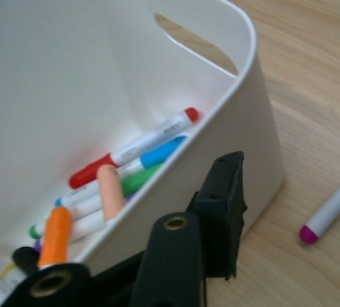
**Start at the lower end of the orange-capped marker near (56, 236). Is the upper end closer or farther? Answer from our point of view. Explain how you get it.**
Ends: upper (62, 206); lower (51, 267)
Axis, lower to upper (right, down, forward): (-0.03, -0.82, 0.57)
Result: Farther.

